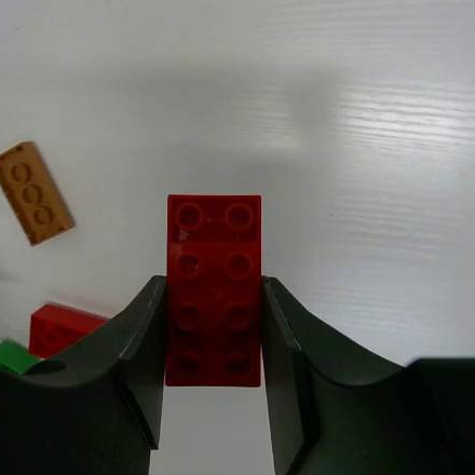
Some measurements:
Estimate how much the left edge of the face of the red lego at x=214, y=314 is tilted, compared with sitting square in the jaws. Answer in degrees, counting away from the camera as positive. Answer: -1
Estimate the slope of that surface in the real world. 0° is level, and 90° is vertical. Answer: 19°
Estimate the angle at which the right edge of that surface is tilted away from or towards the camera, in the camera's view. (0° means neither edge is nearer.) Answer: 0°
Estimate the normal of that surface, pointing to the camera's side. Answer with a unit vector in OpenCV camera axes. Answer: [0.05, 0.03, -1.00]
